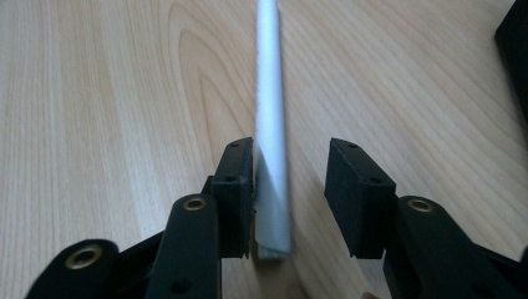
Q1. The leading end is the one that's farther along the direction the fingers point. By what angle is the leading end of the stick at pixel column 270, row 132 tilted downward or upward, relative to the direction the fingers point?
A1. up by 45°

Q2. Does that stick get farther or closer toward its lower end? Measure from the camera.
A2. closer

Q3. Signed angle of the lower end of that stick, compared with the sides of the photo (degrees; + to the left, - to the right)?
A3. -2

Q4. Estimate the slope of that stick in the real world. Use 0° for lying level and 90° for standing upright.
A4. 1°

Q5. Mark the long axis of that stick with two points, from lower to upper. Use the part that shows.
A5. column 274, row 258 and column 266, row 0

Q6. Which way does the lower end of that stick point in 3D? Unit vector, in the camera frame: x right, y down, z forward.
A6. (0.02, 0.89, -0.46)

